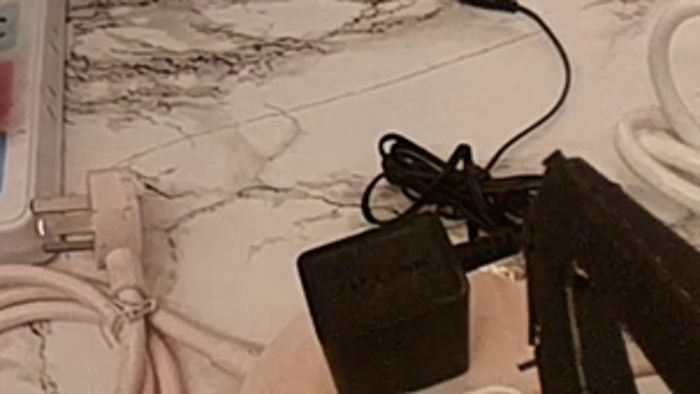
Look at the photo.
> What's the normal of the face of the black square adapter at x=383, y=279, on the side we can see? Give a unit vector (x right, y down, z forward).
[-0.16, -0.56, -0.81]
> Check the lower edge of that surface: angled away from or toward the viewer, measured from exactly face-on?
toward
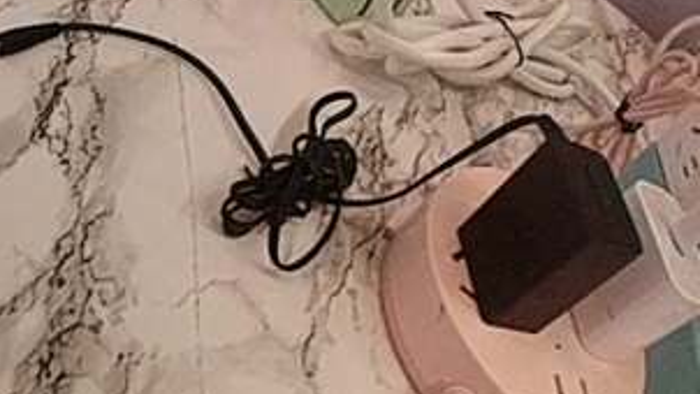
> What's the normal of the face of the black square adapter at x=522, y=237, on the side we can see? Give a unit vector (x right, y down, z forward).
[-0.72, -0.16, -0.68]
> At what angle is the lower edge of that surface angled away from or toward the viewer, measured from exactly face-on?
toward by 11°
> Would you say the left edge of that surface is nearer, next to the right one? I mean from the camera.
no
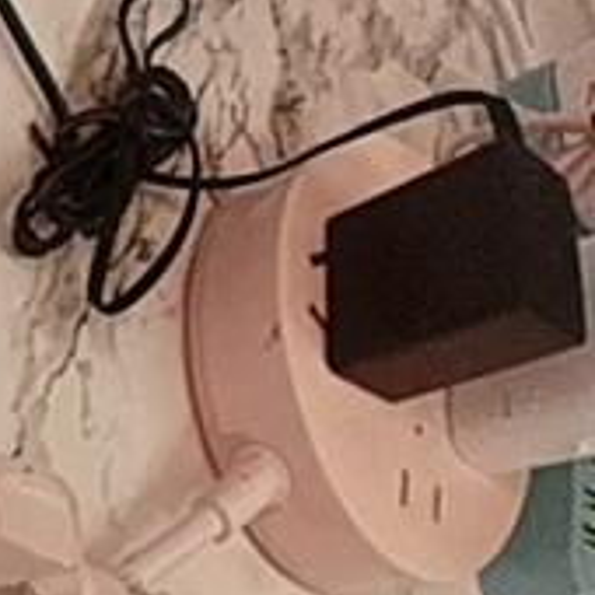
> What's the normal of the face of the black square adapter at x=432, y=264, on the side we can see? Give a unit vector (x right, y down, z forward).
[-0.45, -0.26, -0.85]
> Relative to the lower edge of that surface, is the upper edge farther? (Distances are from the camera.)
yes
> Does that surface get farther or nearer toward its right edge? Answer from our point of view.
nearer
